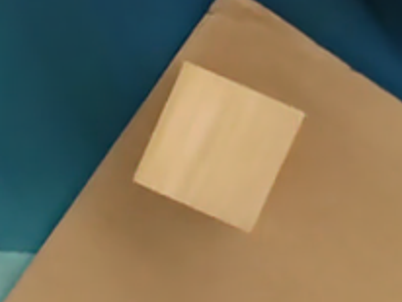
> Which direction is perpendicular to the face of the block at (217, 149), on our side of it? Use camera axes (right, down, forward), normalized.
[0.04, 0.08, -1.00]
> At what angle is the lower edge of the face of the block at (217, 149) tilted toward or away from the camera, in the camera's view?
away from the camera by 4°
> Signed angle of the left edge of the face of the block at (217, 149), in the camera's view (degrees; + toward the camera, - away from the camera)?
3
